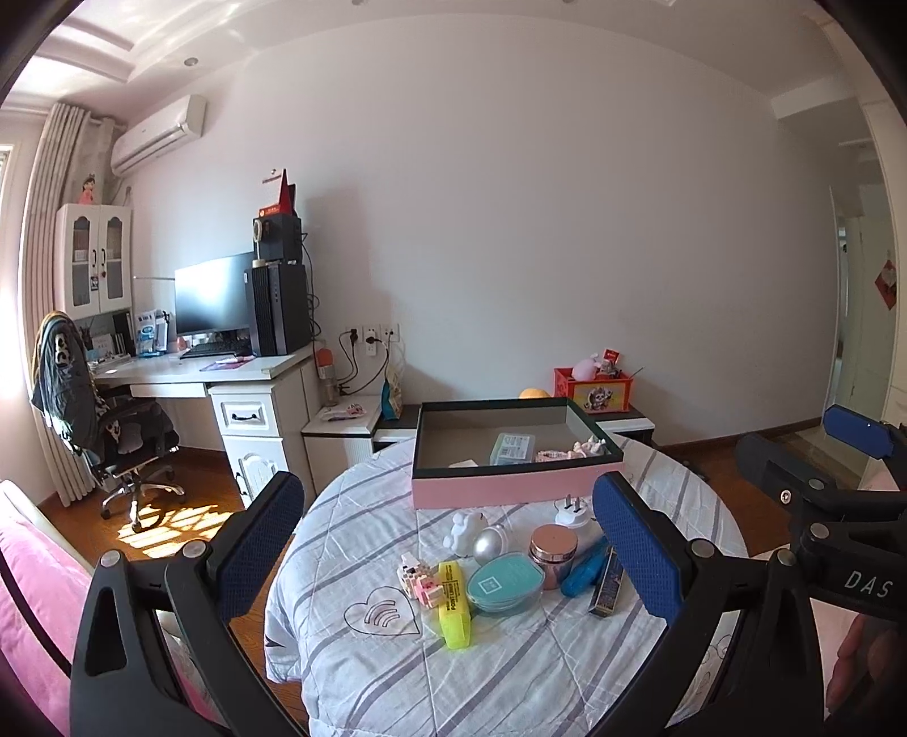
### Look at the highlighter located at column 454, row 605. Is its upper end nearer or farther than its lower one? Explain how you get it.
Ends: upper column 450, row 561; lower column 458, row 648
Axis, lower to upper (right, down, forward): (-0.06, -0.23, 0.97)
Result: Farther

